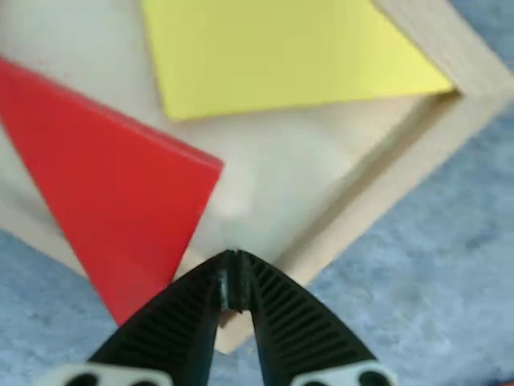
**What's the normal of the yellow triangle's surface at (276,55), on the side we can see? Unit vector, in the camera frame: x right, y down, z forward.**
(-0.04, 0.45, -0.89)

